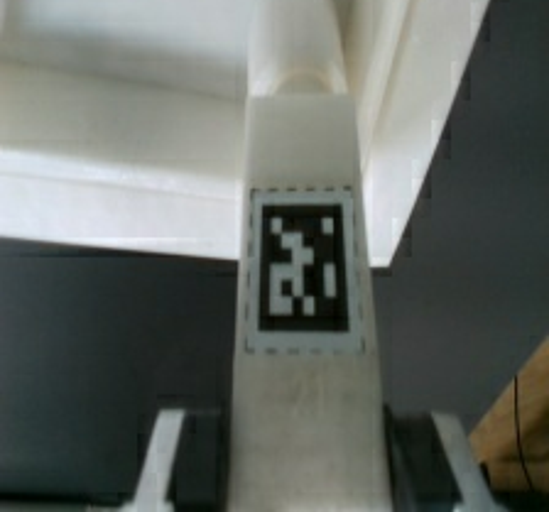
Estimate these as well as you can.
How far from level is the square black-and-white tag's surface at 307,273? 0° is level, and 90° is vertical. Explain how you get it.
Normal (right, down, forward): (0.01, -0.44, -0.90)
Up: (0.03, 0.81, -0.58)
Result: 81 degrees
